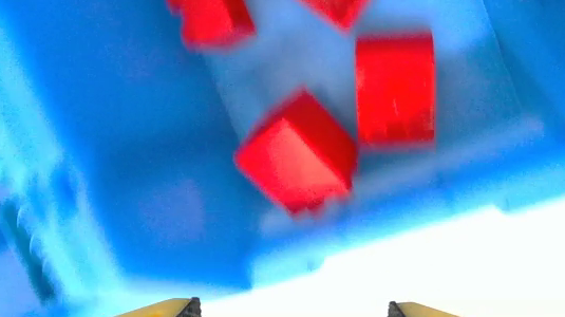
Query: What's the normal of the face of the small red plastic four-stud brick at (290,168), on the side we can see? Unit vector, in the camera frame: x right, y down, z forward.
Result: (-0.27, 0.26, -0.93)
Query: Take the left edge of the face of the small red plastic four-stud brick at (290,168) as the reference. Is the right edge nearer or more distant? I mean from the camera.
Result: nearer
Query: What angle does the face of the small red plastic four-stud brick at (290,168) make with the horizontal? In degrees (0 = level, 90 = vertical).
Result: 3 degrees
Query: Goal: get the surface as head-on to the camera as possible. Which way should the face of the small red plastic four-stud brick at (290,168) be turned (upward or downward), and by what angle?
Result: turn it upward by 17 degrees
